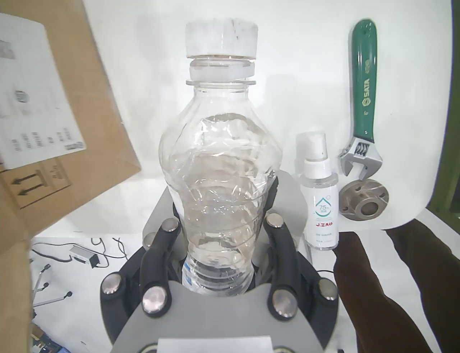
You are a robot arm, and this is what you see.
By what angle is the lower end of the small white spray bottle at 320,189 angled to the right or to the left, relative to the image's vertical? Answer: 4 deg to the right
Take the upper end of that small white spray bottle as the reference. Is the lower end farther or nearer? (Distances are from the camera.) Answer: Farther
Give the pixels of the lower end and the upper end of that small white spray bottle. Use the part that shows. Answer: 324,250 and 315,131
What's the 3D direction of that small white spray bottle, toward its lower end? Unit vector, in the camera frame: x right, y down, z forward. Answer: x=0.20, y=0.96, z=0.20
